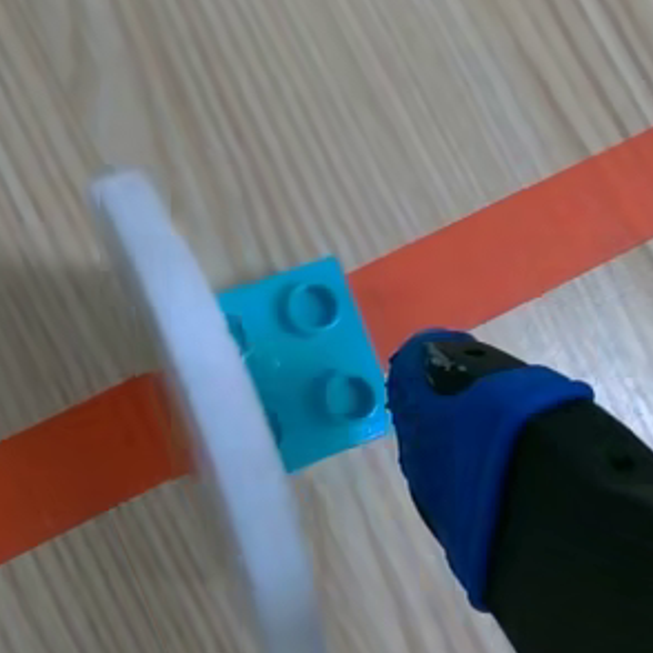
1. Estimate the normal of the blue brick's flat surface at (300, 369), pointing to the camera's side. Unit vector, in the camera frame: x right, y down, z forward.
(0.13, -0.12, -0.98)
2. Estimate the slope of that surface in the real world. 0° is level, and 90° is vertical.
1°.
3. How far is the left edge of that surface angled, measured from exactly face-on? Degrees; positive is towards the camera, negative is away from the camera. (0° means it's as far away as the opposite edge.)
6
